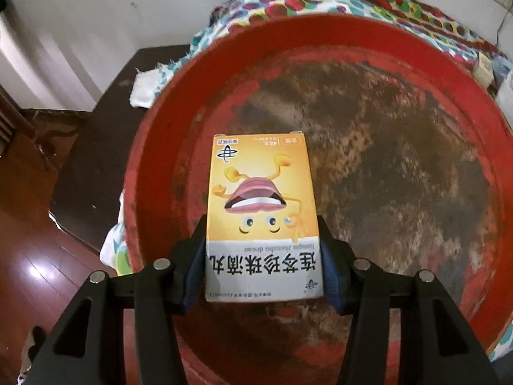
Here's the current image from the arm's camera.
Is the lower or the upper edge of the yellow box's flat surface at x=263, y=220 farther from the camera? the upper edge
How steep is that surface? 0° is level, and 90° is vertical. 4 deg
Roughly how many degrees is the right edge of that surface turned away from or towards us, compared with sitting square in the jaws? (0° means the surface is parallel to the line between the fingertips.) 1 deg towards us
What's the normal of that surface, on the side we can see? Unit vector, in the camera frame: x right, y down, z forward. (-0.02, -0.36, -0.93)
